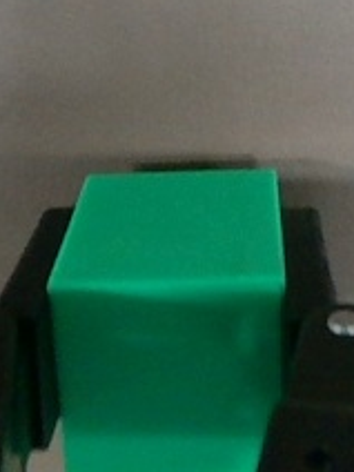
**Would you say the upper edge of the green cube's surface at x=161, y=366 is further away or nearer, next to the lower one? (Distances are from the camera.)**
Nearer.

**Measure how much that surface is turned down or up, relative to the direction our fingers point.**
4° down.

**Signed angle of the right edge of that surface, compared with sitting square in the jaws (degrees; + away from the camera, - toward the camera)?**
-1

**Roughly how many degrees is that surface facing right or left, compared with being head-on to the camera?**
6° left.

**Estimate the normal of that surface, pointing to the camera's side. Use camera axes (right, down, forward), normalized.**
x=-0.07, y=0.49, z=-0.87

